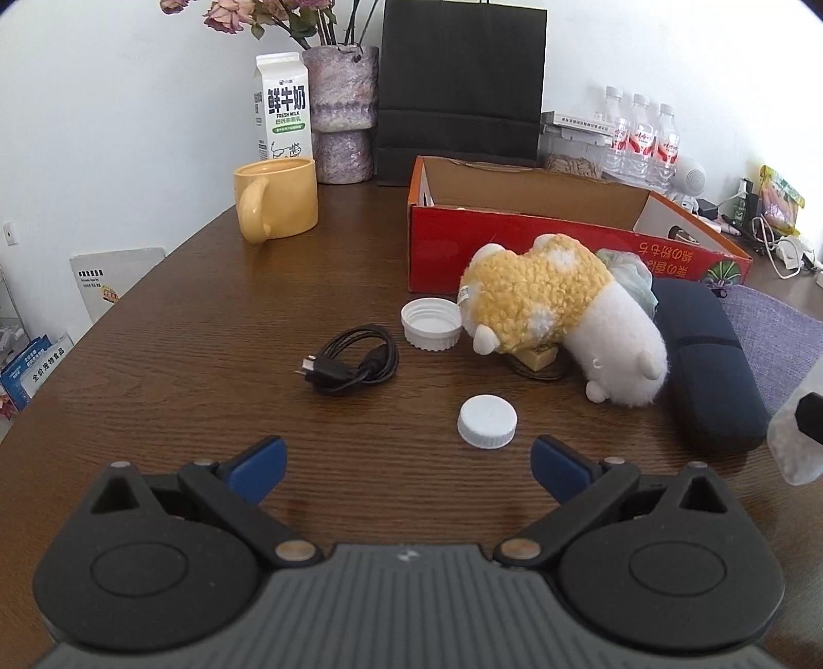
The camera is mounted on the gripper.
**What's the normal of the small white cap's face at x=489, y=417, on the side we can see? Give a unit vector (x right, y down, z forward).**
(0.02, -0.80, -0.60)

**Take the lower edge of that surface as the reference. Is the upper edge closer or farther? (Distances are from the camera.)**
Farther.

